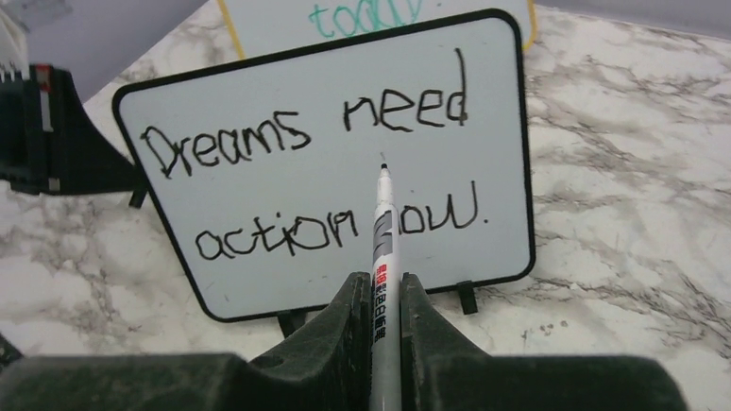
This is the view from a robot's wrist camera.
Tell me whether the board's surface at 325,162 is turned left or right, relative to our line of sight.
left
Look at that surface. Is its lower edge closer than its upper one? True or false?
false
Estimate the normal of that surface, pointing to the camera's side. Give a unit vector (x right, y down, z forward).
[-0.11, 0.36, -0.93]
